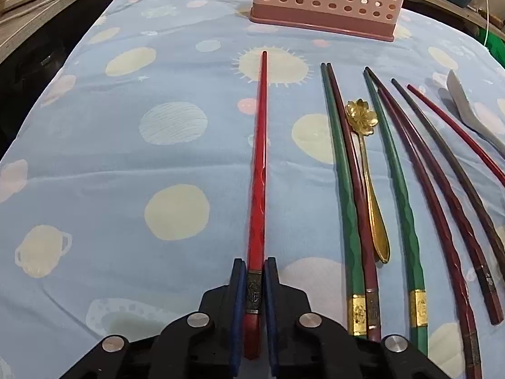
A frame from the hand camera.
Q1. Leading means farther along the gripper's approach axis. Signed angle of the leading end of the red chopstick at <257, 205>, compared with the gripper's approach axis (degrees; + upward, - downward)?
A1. 40

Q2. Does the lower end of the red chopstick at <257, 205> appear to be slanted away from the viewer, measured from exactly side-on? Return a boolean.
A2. false

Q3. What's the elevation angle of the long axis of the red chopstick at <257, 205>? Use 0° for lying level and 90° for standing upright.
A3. 1°

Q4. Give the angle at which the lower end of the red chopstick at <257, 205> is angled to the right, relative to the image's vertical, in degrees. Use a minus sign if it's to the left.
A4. -2

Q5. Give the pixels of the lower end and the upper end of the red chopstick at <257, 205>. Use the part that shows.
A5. <250, 359> and <264, 51>

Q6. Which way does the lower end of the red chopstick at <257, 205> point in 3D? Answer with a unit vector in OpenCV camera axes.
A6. x=-0.05, y=0.82, z=-0.58

